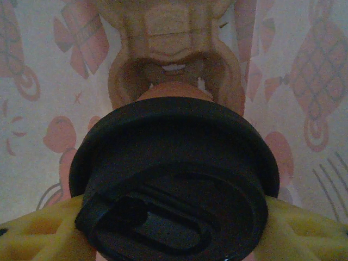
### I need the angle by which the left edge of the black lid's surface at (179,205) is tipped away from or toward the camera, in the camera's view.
6° toward the camera

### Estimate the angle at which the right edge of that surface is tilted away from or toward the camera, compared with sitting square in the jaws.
3° away from the camera

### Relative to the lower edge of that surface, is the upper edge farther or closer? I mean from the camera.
closer

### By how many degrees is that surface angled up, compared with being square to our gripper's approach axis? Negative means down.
-1

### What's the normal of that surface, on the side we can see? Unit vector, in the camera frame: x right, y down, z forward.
(0.05, 0.47, -0.88)

